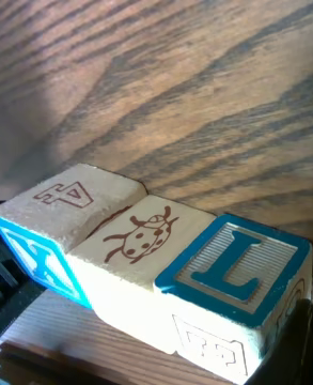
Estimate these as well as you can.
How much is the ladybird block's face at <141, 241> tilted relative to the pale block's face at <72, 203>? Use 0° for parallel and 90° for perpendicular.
1°
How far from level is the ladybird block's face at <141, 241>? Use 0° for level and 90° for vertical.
89°
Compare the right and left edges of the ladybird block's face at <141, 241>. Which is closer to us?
the right edge
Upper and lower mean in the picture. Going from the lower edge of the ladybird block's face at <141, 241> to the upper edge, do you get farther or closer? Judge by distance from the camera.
farther
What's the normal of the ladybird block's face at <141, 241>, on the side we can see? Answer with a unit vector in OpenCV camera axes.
x=-0.20, y=-0.80, z=-0.57
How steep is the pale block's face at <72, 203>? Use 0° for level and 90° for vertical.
88°
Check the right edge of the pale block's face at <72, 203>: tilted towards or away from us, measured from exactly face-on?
towards us
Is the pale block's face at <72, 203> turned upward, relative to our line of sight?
yes
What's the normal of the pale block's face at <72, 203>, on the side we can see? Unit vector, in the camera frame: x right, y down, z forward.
x=-0.20, y=-0.79, z=-0.58
